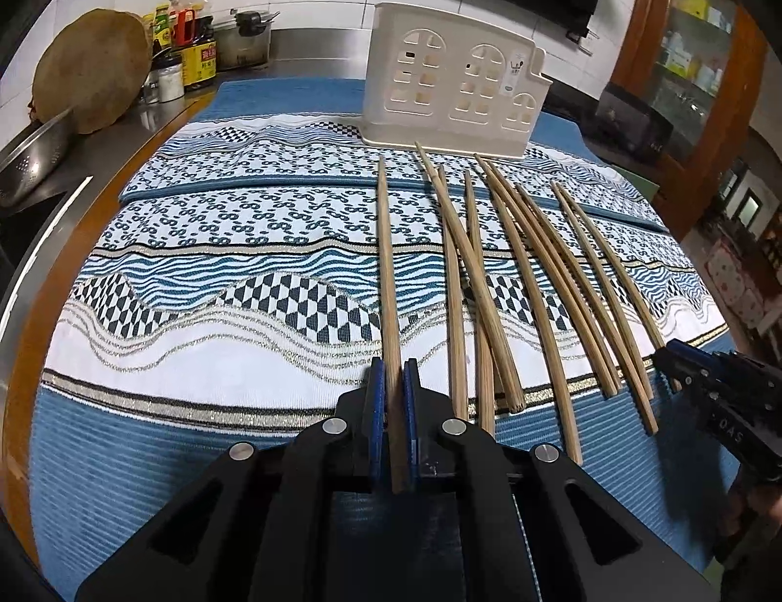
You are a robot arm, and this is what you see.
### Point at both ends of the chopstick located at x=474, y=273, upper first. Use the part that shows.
x=417, y=141 and x=519, y=410

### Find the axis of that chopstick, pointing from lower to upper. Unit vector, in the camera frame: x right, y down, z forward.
x=-0.12, y=-0.80, z=0.59

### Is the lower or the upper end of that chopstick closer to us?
the lower end

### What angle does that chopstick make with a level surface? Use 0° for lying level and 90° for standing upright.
1 degree

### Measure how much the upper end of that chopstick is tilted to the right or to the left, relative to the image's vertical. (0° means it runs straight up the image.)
to the left by 21 degrees

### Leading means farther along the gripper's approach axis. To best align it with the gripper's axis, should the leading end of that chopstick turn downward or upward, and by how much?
turn it downward by 37 degrees

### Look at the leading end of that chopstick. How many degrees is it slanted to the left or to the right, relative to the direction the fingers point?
to the left by 9 degrees

